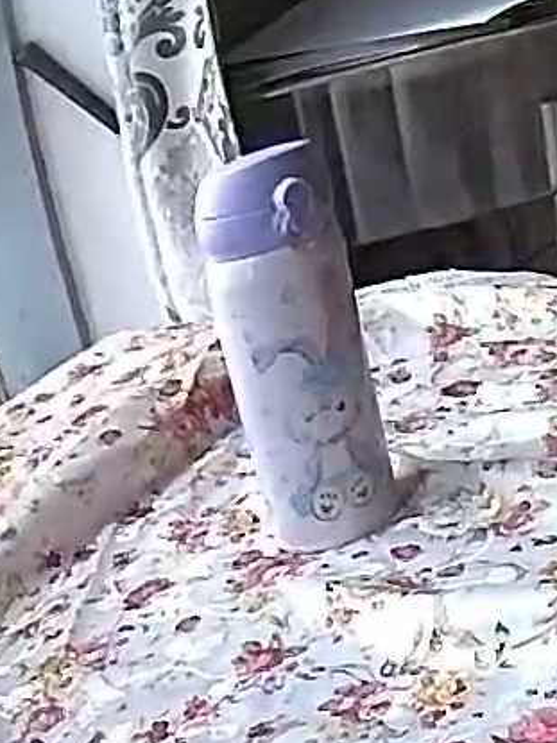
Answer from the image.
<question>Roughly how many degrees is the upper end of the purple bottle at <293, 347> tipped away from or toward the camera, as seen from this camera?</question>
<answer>17 deg toward</answer>
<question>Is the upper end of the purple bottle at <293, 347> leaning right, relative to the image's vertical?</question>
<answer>no</answer>
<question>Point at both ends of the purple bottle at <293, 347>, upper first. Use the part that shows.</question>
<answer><261, 150> and <336, 544></answer>
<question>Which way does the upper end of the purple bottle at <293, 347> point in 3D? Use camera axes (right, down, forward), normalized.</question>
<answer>x=-0.24, y=-0.93, z=-0.29</answer>
